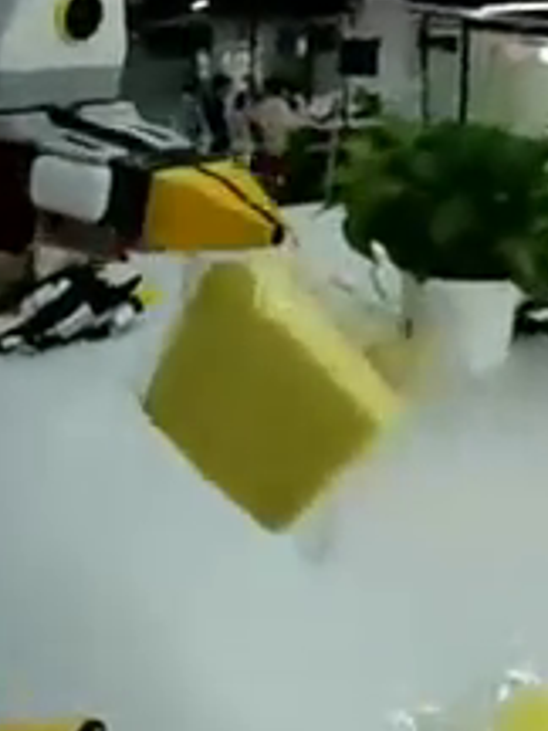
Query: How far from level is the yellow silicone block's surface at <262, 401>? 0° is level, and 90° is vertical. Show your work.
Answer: Normal (right, down, forward): [-0.50, 0.13, -0.85]
Up: [-0.06, -0.93, -0.37]
Result: 77 degrees
